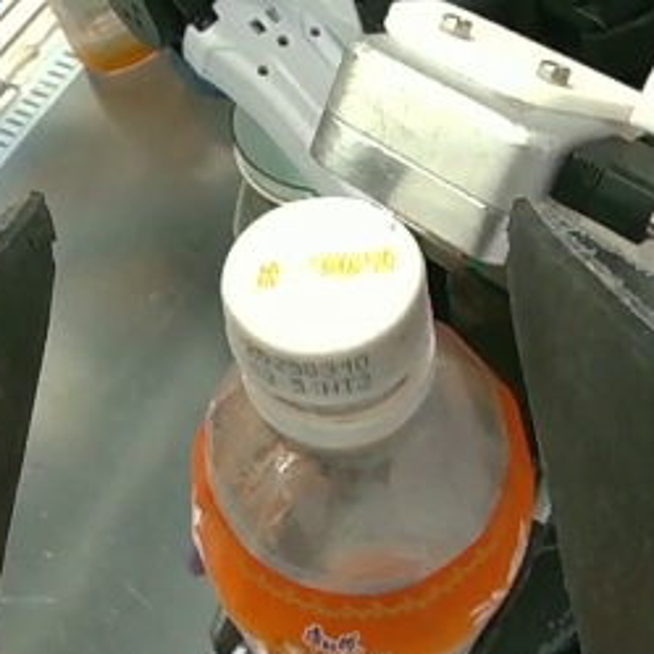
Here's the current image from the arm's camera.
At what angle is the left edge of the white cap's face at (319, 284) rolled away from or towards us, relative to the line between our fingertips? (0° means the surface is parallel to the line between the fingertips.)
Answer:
10° away
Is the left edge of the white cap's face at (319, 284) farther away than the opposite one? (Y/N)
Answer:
Y
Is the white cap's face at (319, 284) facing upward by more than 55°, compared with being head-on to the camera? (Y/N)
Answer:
N
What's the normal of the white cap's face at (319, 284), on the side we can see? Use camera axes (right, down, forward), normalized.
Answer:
(-0.15, -0.50, -0.85)
